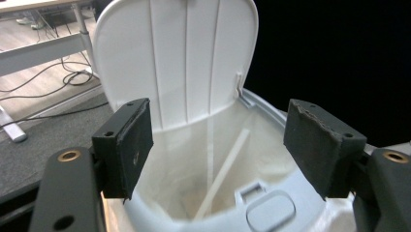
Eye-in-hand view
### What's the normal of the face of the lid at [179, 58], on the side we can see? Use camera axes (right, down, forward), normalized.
(0.48, 0.59, -0.64)

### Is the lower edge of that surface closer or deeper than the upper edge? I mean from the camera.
Deeper.

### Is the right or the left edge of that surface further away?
Right.

